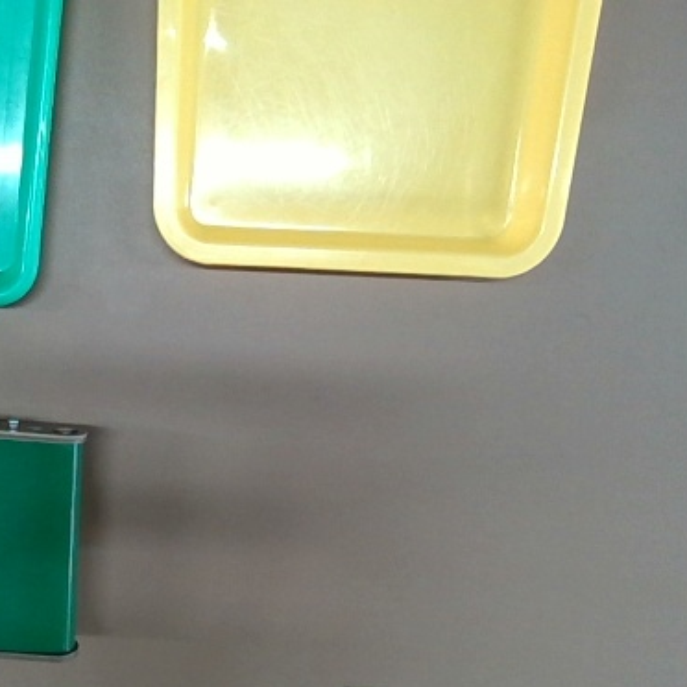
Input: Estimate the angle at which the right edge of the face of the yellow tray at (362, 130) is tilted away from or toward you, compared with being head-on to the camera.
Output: 13° away
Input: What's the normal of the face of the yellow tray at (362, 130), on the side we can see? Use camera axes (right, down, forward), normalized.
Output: [0.21, 0.11, -0.97]
